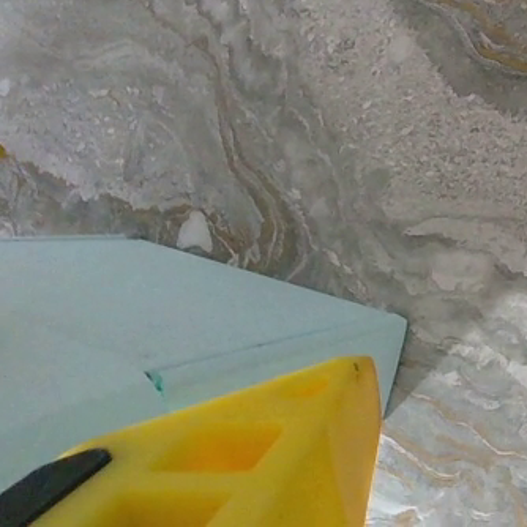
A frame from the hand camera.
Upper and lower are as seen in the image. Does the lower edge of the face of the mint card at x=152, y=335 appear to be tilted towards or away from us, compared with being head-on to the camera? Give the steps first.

Normal (right, down, forward): x=0.11, y=-0.97, z=-0.20
Result: towards us

